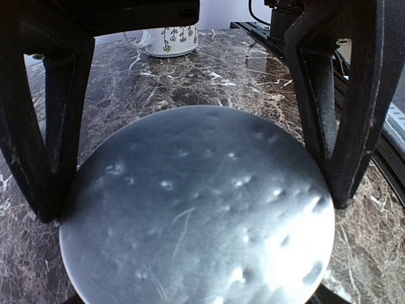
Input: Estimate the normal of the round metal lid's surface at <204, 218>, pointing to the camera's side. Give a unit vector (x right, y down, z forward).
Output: x=-0.03, y=-0.70, z=-0.71
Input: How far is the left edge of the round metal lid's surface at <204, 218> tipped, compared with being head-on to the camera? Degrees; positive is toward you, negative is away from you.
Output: -1
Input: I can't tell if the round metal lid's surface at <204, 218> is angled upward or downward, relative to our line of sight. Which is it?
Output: Upward.
